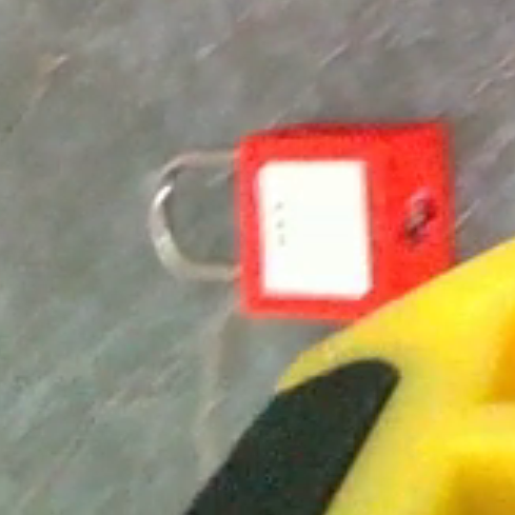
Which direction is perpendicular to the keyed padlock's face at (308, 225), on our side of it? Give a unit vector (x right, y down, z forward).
x=-0.74, y=0.19, z=-0.64
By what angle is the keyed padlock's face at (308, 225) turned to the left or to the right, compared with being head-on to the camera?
47° left
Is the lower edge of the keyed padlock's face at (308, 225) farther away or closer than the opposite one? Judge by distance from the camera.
Farther away
